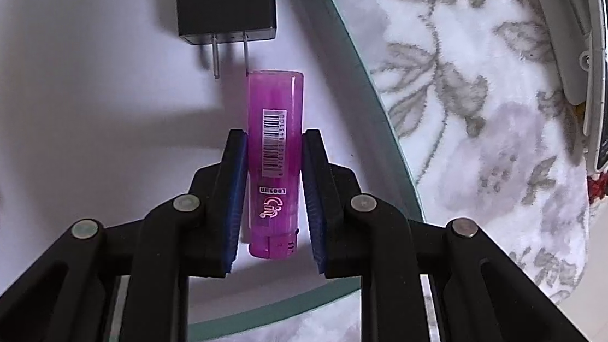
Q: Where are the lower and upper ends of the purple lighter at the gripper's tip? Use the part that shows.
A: [273, 259] and [276, 70]
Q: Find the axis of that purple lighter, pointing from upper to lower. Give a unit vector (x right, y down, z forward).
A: x=-0.03, y=0.90, z=0.43
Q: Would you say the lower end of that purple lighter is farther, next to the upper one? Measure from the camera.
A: Yes.
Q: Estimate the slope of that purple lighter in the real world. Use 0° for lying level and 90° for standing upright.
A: 15 degrees.
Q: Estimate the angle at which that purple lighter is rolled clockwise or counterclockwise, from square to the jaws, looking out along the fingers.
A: 0 degrees.
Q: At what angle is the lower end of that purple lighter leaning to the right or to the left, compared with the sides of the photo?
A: To the left by 1 degree.
